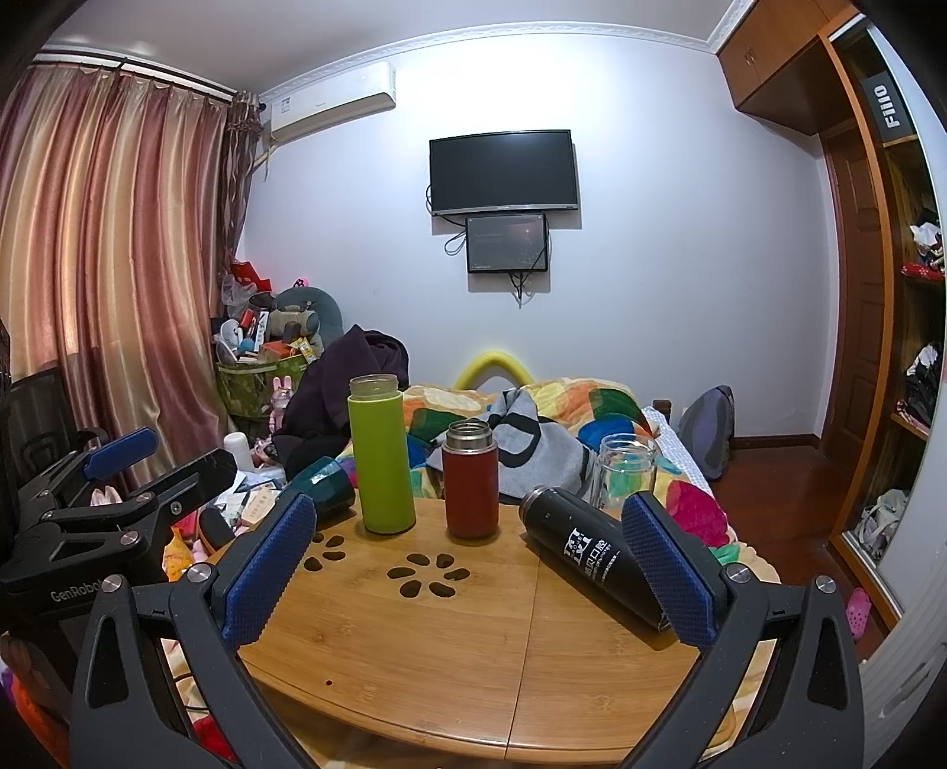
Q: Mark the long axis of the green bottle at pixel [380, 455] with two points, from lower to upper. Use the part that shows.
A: [391, 535] and [372, 374]
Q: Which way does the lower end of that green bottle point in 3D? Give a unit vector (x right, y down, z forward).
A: [0.03, 0.98, 0.18]
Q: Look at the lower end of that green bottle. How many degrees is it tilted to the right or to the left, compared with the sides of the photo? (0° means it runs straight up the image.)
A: right by 7°
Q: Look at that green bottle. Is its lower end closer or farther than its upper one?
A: farther
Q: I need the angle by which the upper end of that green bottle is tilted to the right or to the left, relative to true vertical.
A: 0°
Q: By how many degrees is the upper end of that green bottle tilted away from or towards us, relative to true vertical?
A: away by 2°
